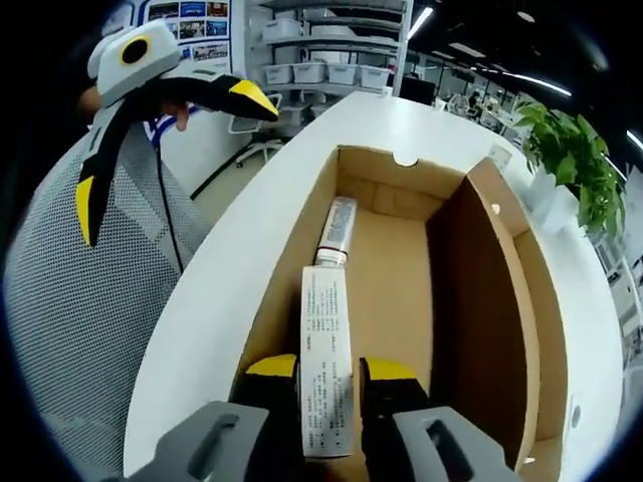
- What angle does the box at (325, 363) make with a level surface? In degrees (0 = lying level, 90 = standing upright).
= 4 degrees
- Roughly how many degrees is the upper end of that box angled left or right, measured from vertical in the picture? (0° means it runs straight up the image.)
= left by 1 degree
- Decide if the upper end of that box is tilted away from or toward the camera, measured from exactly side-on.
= away from the camera
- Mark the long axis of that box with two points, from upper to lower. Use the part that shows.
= (325, 266) and (327, 457)
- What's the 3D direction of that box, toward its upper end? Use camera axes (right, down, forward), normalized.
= (0.01, -0.70, 0.72)
